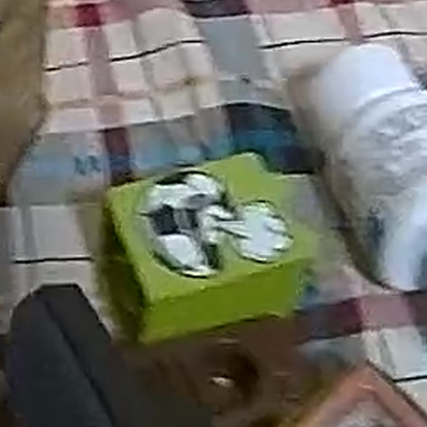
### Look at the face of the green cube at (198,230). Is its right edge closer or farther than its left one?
Farther

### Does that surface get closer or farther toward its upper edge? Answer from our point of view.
Farther

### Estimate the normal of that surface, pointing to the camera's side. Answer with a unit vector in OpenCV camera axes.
x=0.14, y=-0.62, z=-0.78

